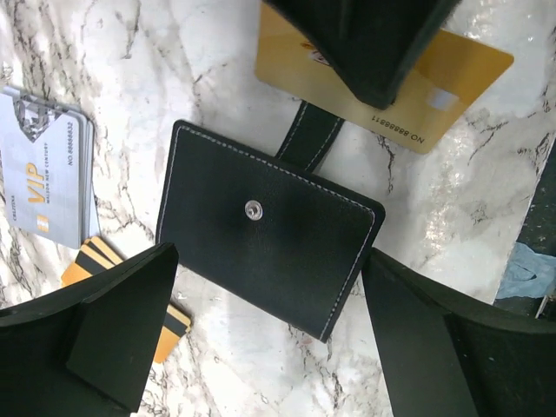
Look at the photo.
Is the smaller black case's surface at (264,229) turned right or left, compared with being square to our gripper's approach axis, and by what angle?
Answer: 22° left
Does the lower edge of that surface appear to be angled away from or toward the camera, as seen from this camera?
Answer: Away
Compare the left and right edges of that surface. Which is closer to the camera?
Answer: Right
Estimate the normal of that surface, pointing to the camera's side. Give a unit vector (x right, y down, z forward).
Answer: x=-0.33, y=0.30, z=-0.89
